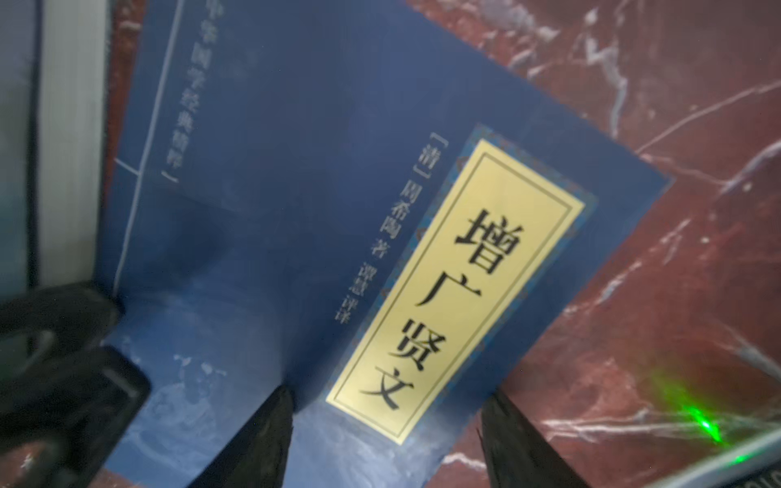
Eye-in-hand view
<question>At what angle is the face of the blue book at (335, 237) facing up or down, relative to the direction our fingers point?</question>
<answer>Up by 11 degrees.</answer>
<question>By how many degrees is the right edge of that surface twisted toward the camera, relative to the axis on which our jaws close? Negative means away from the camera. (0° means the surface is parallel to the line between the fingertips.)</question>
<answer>4</answer>
